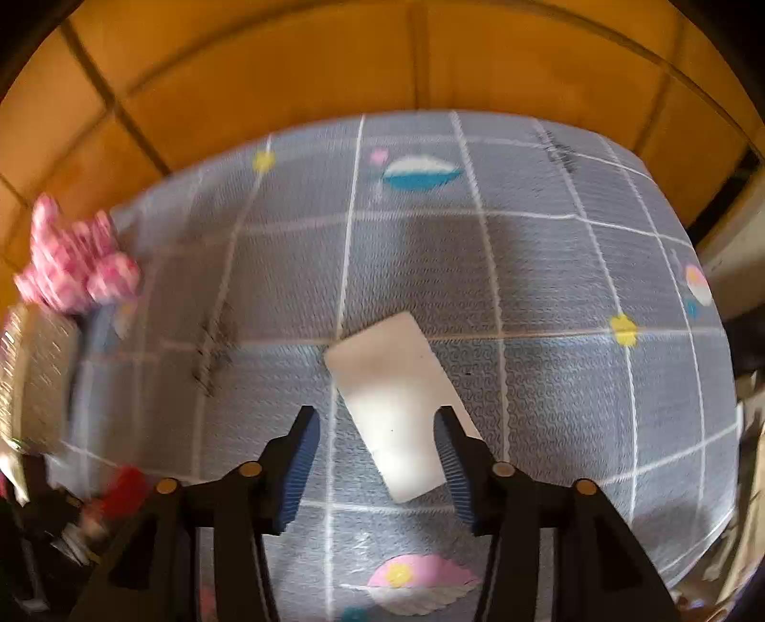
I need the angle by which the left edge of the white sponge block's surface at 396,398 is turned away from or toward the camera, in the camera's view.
8° away
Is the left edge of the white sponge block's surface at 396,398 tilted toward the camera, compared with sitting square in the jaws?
no
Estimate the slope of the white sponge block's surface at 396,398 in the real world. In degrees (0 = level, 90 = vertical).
5°
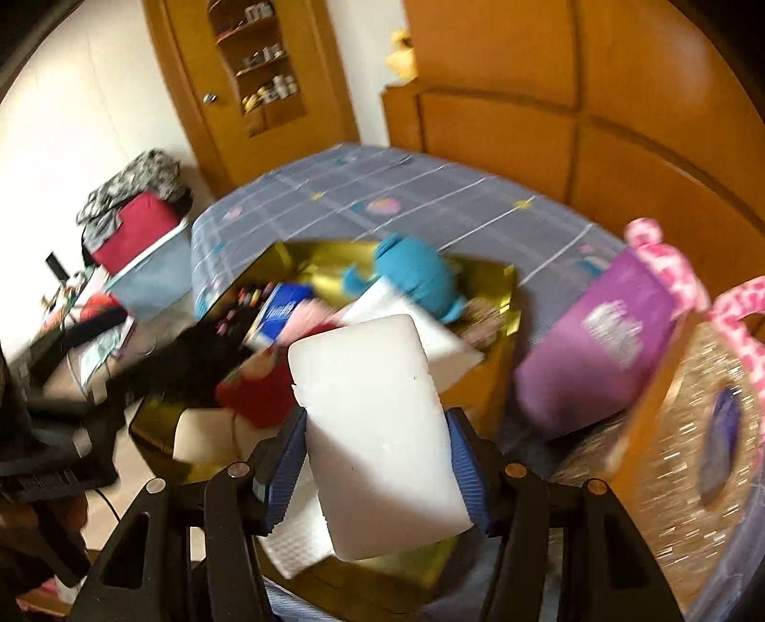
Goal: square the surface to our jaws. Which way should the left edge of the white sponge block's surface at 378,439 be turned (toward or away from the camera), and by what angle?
turn it 2° toward the camera
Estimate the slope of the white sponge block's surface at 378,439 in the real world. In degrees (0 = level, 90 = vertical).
21°
